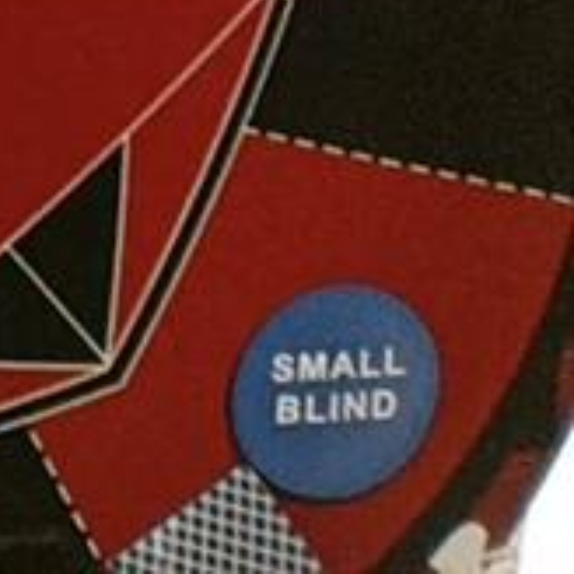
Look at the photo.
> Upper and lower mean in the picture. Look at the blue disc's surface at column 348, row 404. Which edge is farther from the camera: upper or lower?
Upper.
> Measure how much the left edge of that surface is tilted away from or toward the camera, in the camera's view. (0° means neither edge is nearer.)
Toward by 3°.
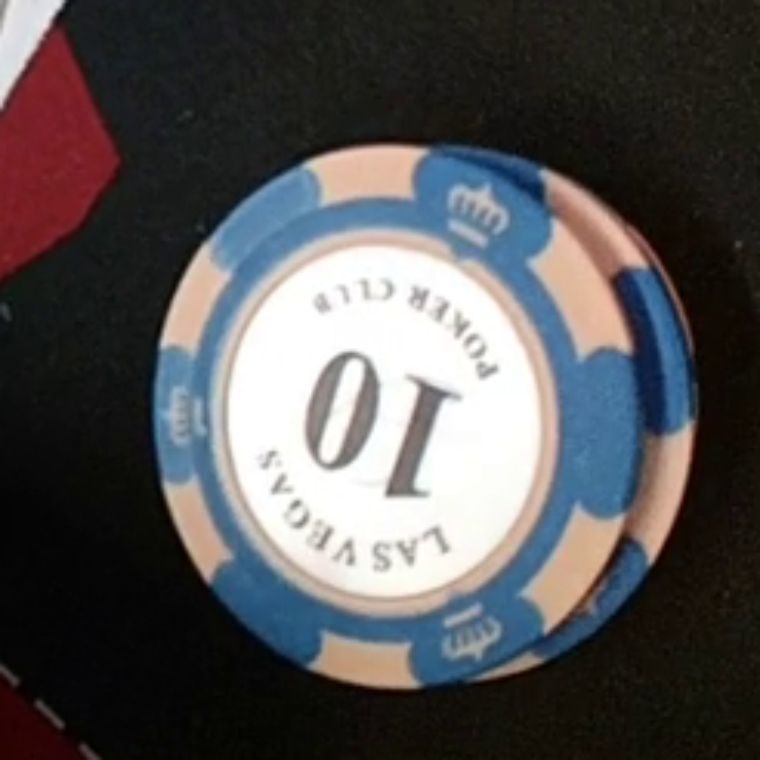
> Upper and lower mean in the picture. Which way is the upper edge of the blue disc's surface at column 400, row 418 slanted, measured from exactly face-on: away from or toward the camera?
Toward.
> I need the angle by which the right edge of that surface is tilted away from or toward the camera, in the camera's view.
Toward by 20°.
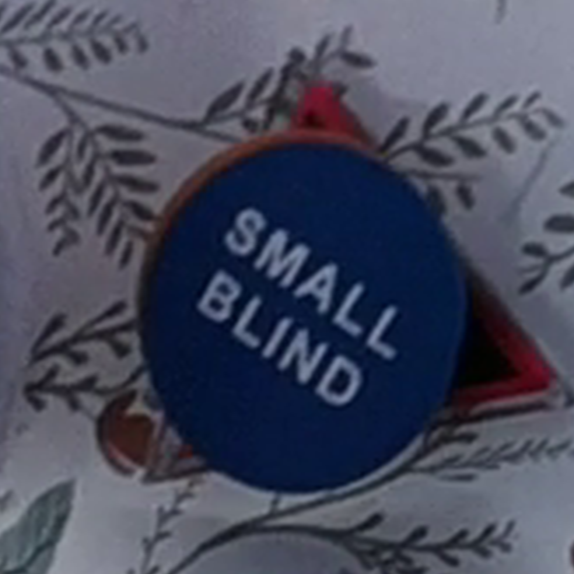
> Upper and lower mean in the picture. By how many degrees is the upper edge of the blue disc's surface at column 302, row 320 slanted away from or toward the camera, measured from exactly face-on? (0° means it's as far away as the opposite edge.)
Away by 3°.
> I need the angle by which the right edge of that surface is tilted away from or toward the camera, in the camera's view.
Toward by 19°.
